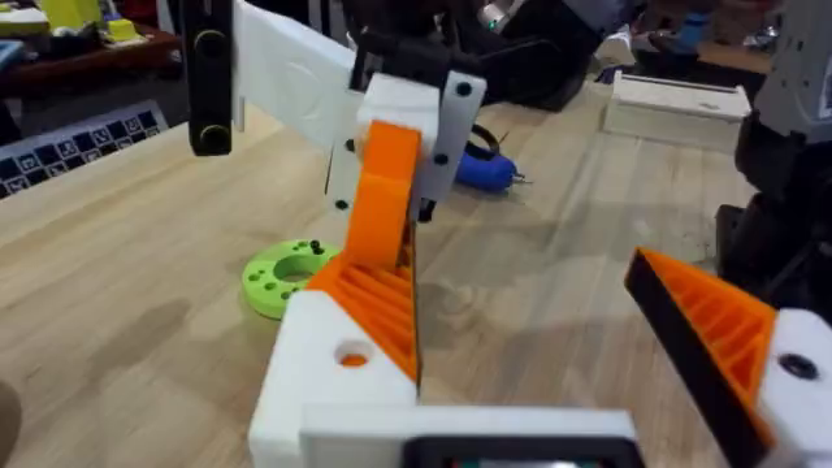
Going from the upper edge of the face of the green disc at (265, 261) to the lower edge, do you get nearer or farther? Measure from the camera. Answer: Nearer.
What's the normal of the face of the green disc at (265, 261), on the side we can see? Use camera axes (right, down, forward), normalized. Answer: x=0.01, y=-0.81, z=-0.58
